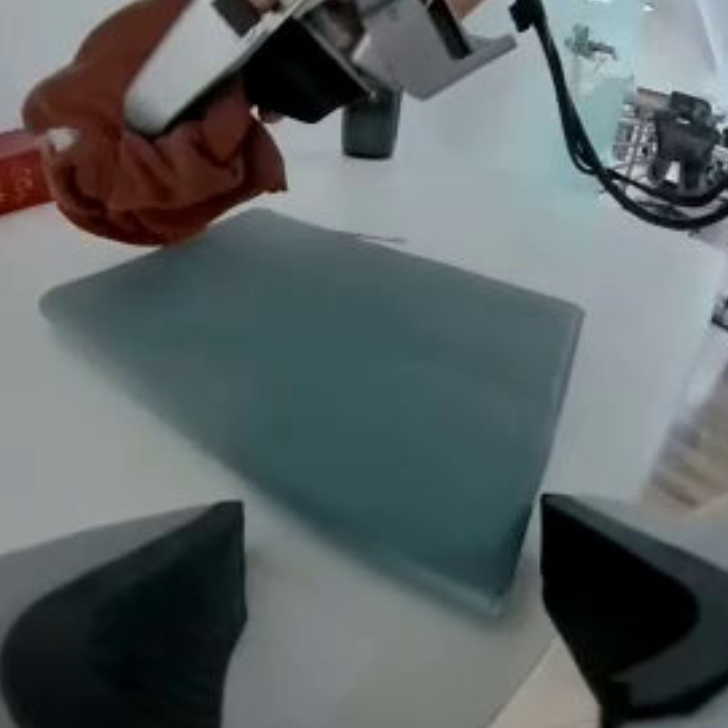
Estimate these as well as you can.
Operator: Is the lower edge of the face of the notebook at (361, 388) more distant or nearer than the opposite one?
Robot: nearer
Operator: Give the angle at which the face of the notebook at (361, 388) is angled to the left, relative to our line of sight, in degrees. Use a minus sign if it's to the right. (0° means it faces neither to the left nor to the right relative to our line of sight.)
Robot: -5
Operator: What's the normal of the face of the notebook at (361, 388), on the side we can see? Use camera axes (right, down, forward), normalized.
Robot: (0.07, -0.73, -0.68)
